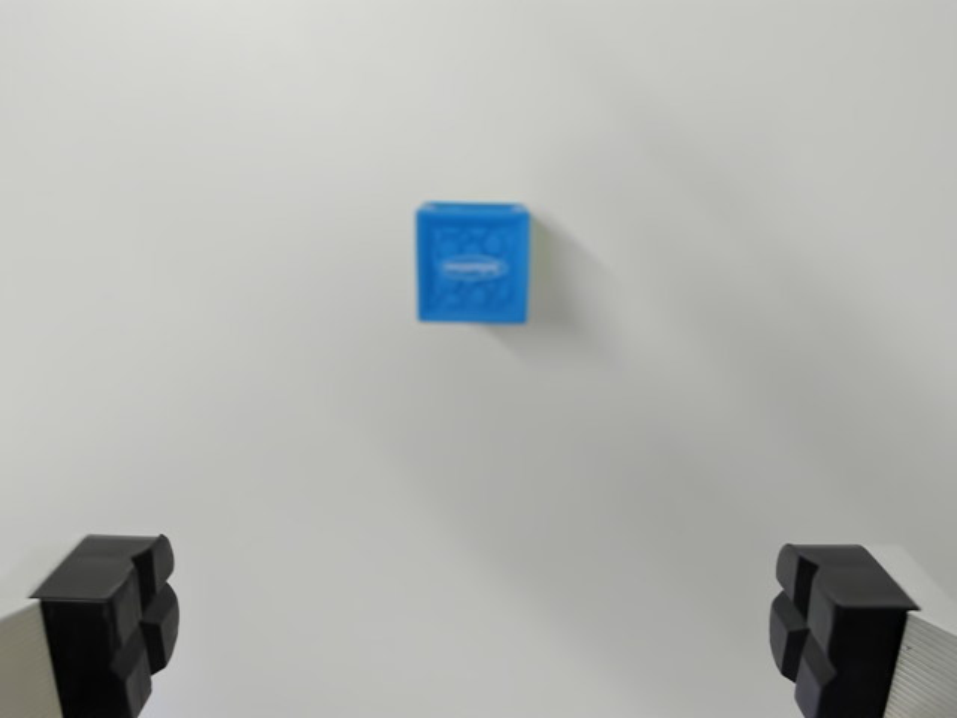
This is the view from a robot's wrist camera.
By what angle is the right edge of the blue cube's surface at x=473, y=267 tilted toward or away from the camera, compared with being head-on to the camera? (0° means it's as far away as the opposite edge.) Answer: 1 deg away from the camera
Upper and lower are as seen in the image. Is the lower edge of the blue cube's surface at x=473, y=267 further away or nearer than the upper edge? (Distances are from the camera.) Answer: Further away
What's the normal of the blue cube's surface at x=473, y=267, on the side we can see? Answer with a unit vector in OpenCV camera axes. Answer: [0.02, 0.29, -0.96]
